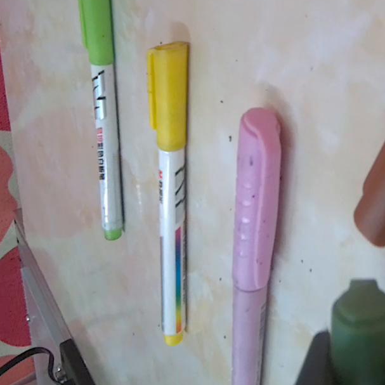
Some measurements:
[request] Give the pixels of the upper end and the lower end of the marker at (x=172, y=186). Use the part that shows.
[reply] (x=169, y=41) and (x=176, y=345)
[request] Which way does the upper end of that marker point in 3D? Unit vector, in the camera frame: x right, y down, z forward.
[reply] (-0.03, -0.86, -0.52)
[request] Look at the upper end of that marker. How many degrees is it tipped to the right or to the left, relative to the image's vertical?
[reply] 1° left
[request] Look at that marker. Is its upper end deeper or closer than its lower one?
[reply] Closer
